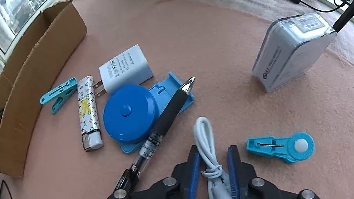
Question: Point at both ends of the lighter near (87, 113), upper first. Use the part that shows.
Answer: (85, 75) and (94, 150)

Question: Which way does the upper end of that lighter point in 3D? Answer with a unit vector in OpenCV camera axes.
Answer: (-0.35, -0.82, 0.45)

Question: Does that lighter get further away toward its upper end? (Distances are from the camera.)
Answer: Yep

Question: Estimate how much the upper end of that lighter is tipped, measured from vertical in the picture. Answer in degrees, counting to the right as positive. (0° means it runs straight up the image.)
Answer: -7

